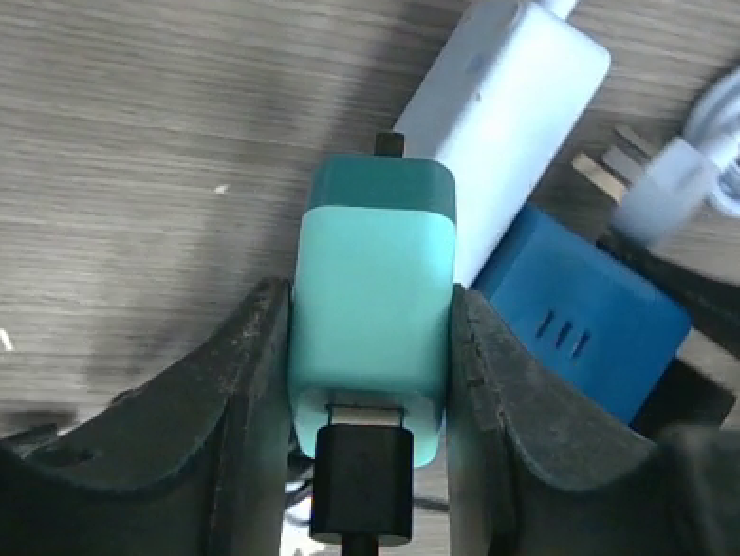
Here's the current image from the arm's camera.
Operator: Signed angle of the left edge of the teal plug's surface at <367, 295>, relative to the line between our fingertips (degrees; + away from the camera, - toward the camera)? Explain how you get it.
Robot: Normal (right, down, forward): [-0.03, -0.35, -0.93]
Line between the fingertips: [1.00, 0.00, -0.01]
Result: 1
